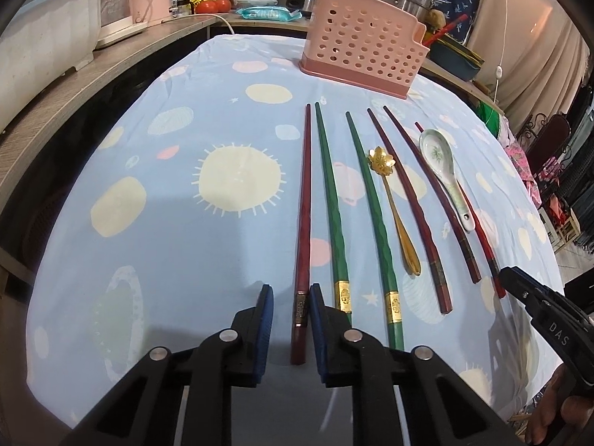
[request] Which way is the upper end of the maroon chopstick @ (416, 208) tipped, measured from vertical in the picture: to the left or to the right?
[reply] Left.
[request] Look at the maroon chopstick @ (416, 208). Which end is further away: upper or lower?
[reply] Upper.
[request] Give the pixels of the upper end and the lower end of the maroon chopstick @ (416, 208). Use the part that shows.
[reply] (368, 108) and (446, 313)
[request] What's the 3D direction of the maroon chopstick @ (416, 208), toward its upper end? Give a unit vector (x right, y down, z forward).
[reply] (-0.07, -0.85, 0.53)
